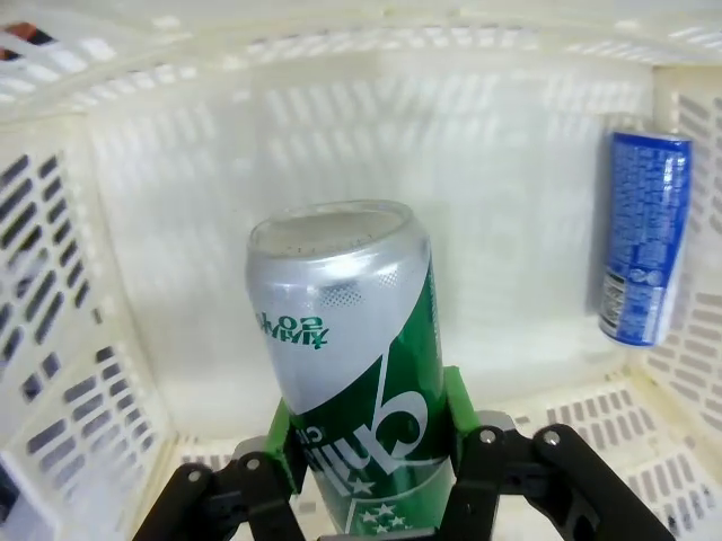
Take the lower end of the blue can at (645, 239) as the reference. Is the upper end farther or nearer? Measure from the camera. nearer
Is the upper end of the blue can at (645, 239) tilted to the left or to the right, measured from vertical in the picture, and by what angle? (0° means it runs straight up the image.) right by 7 degrees
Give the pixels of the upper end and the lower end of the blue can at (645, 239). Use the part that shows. (652, 133) and (626, 344)
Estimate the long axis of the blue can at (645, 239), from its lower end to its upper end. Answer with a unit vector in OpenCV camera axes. x=-0.09, y=-0.93, z=-0.36
